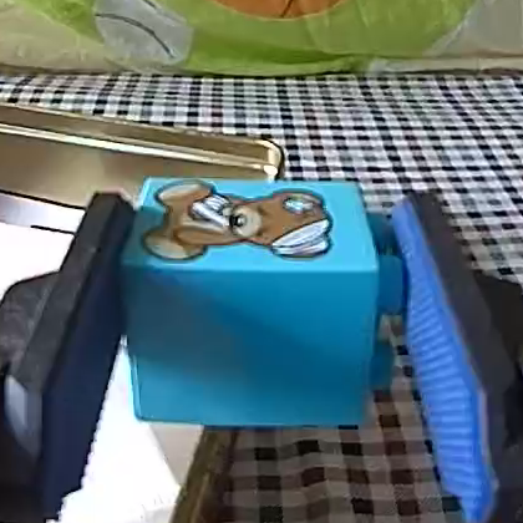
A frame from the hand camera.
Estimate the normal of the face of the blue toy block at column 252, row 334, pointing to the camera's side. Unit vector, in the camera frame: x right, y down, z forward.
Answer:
(-0.04, 0.51, -0.86)
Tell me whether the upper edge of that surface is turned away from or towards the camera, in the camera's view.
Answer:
Towards
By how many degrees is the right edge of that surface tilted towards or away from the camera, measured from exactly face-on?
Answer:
Towards by 4 degrees
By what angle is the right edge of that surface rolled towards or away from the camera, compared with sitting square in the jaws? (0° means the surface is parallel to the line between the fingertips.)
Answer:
Towards by 3 degrees
